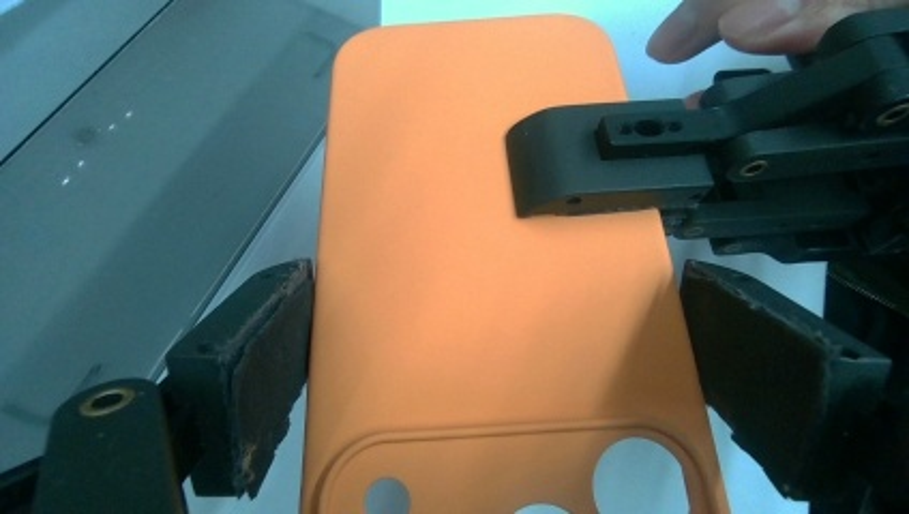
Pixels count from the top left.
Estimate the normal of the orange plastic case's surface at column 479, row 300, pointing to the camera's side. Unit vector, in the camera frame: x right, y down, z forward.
x=0.00, y=-0.39, z=-0.92
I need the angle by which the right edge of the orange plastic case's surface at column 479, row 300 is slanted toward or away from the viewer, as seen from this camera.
away from the viewer by 3 deg
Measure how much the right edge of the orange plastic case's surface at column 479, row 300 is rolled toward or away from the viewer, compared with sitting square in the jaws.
0 deg
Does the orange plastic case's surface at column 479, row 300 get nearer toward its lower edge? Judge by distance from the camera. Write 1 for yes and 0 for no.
1
